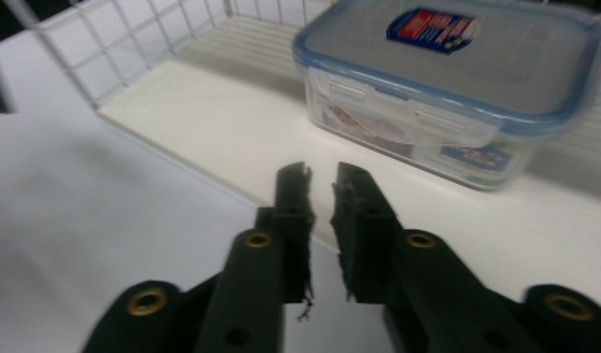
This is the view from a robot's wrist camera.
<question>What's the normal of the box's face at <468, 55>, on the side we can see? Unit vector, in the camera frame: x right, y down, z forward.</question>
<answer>[-0.10, -0.60, -0.80]</answer>
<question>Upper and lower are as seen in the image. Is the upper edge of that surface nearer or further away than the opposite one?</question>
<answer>Further away.</answer>
